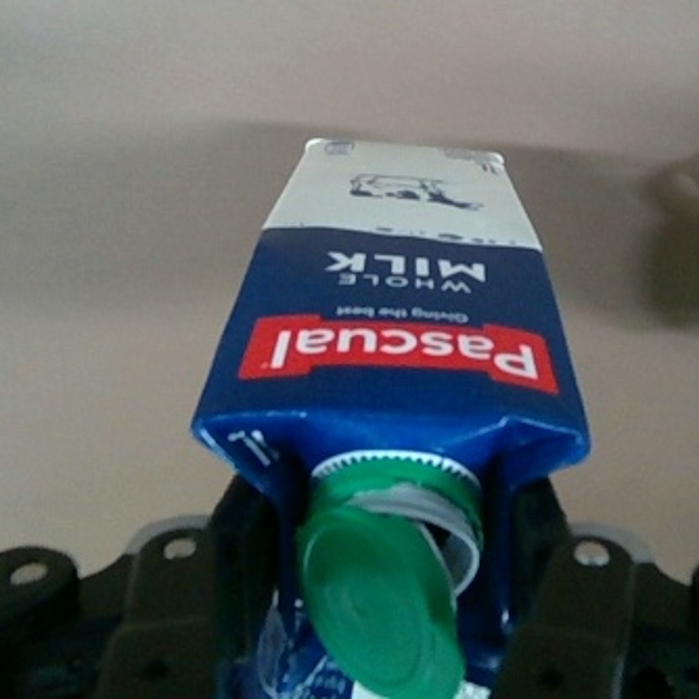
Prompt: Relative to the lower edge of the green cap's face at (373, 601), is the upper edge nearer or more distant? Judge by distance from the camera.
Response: nearer

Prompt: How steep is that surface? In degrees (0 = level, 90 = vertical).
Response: 20 degrees

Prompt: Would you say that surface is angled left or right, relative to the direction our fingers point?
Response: left

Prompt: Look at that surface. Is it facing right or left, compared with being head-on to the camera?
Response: left

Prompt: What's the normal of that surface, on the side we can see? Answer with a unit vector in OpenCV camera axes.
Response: [-0.36, 0.19, -0.92]

